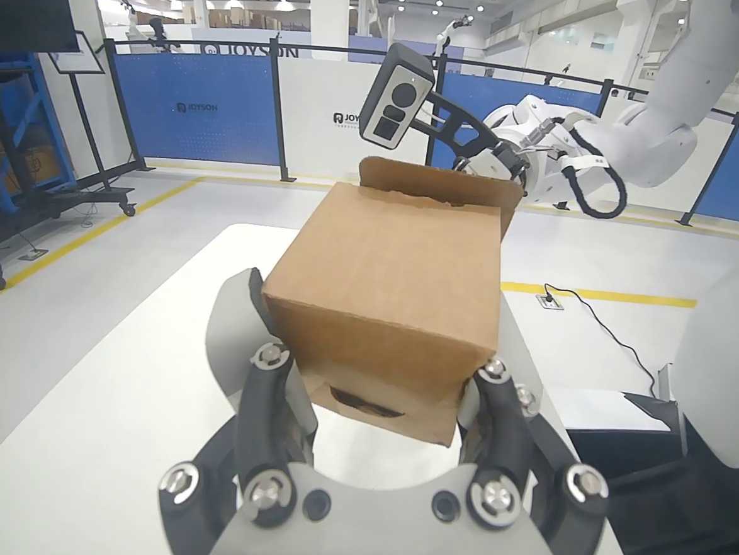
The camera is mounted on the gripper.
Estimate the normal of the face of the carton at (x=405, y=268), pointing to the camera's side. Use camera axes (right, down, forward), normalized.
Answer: x=0.00, y=-0.68, z=-0.73
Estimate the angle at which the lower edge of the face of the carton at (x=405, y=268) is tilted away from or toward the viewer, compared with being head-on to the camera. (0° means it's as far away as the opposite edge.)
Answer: toward by 45 deg
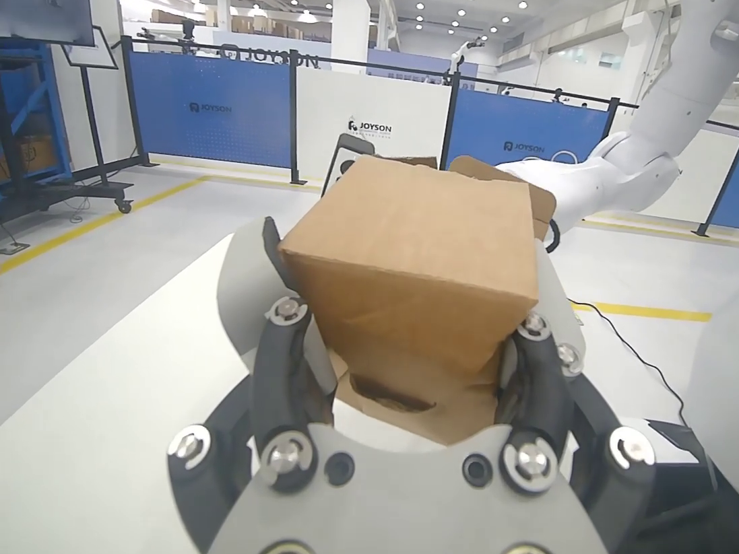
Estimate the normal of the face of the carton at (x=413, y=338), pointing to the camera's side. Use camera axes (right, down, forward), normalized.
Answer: x=-0.31, y=0.64, z=-0.70
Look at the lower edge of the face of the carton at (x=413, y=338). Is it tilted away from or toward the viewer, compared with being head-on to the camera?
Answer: away
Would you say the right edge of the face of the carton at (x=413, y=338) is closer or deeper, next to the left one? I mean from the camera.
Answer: closer
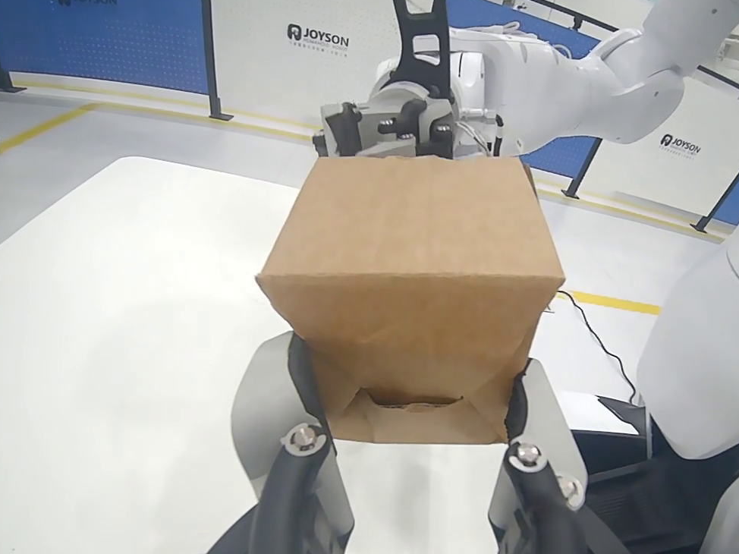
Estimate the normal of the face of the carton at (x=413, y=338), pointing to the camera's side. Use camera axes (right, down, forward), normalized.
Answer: x=-0.13, y=0.61, z=-0.78
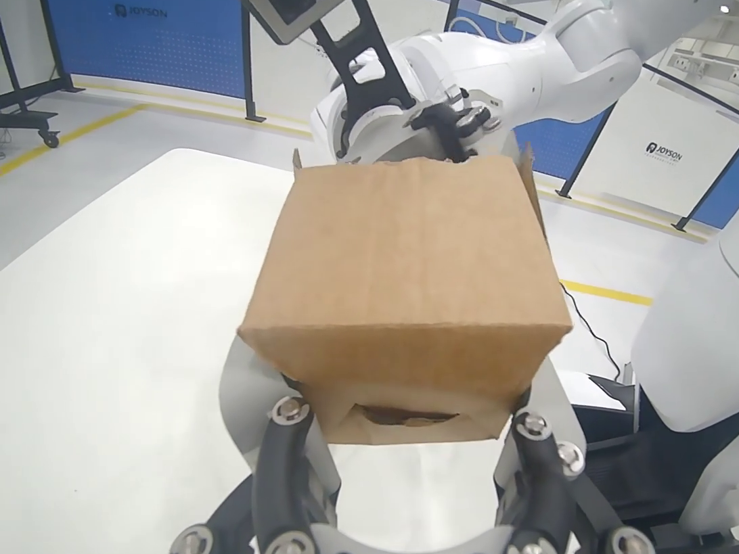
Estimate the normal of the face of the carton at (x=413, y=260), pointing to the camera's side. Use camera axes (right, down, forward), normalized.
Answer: x=-0.14, y=-0.70, z=-0.70
